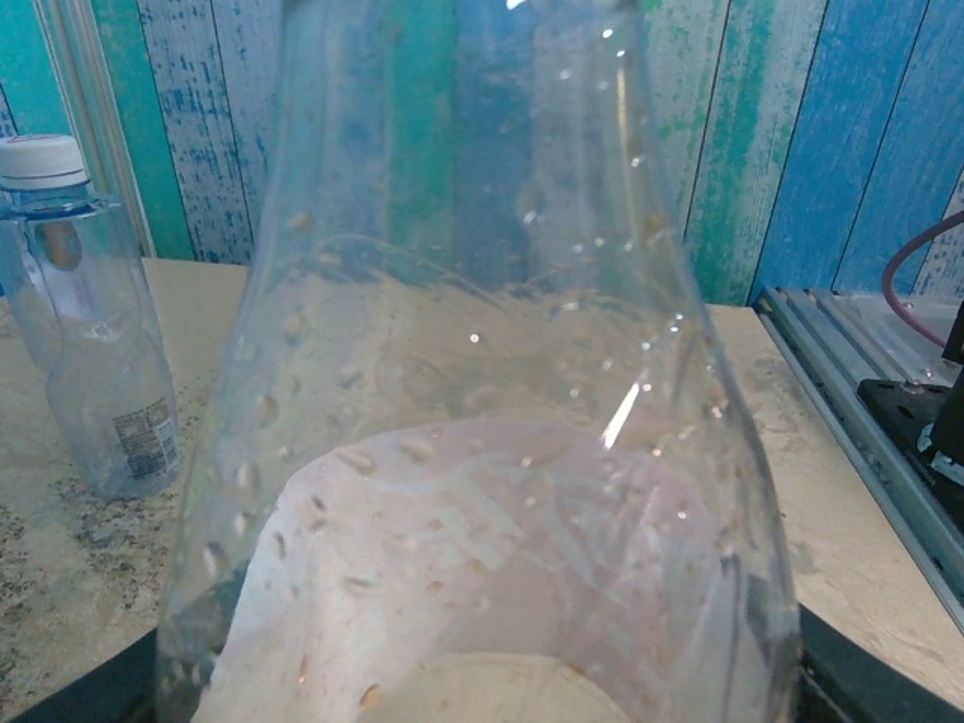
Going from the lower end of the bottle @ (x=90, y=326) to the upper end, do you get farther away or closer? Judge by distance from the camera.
Closer
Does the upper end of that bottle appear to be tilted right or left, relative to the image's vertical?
Left
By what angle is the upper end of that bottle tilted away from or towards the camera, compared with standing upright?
Away by 7°
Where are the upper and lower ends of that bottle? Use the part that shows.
(x=36, y=135) and (x=138, y=498)
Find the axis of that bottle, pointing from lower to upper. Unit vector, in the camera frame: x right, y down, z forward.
(-0.01, -0.92, -0.39)
